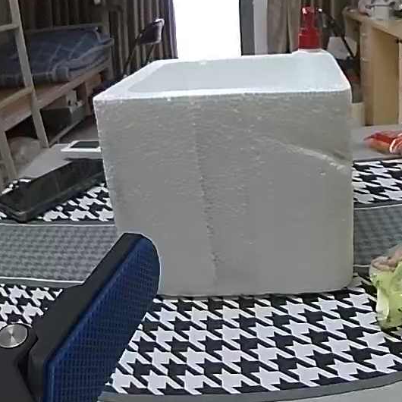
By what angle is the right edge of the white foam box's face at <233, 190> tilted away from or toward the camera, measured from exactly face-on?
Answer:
Toward the camera by 6 deg
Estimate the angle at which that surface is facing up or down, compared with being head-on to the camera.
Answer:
Down by 25 deg
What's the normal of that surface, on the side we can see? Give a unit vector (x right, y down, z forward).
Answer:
[-0.16, 0.44, -0.88]
